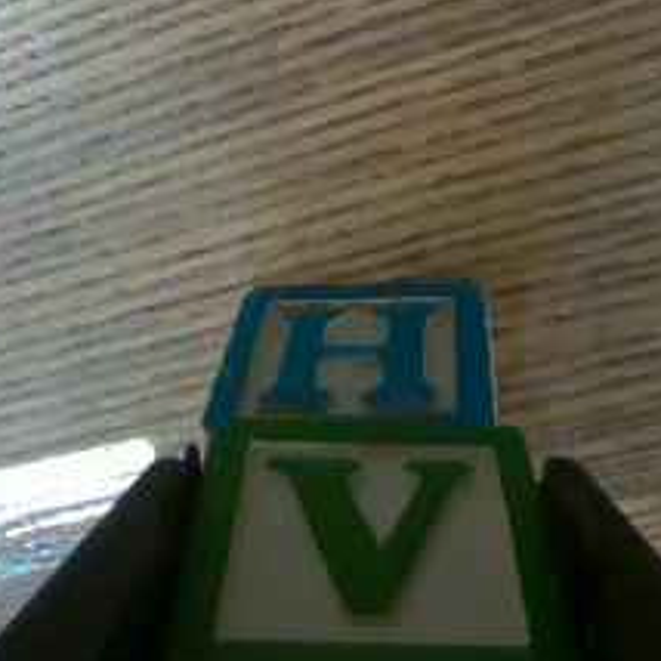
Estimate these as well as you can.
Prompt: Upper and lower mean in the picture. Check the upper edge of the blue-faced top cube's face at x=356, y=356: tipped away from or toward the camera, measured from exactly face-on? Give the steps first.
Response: Normal (right, down, forward): [-0.02, -0.85, -0.53]
Result: away

